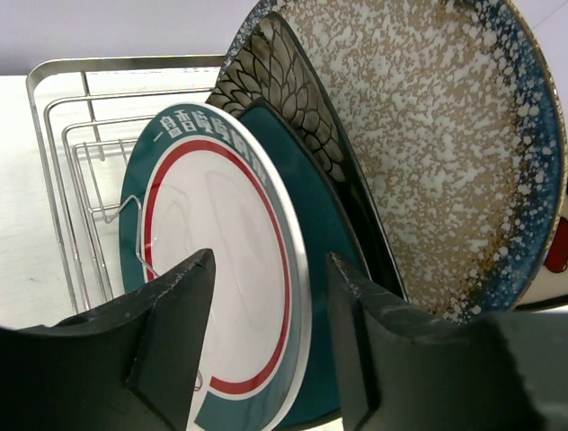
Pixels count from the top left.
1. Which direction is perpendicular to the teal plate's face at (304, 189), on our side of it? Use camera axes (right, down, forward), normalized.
x=-0.69, y=0.06, z=-0.72
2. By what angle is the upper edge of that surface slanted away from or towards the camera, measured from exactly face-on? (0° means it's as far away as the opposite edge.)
0°
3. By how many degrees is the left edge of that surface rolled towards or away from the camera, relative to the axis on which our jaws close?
44° away
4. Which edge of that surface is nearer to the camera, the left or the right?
right
